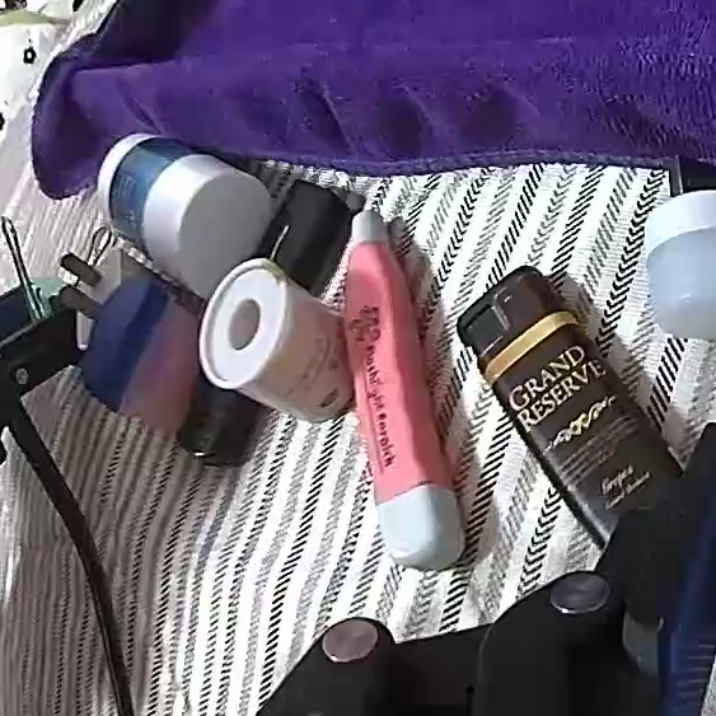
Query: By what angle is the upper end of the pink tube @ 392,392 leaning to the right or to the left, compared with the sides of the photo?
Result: 11 degrees to the left
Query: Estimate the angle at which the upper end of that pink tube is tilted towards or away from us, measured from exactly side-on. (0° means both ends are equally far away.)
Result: 31 degrees away from us
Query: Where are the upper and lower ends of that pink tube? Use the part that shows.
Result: 366,211 and 436,569
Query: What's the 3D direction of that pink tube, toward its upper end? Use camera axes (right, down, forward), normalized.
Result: [-0.12, -0.84, 0.53]
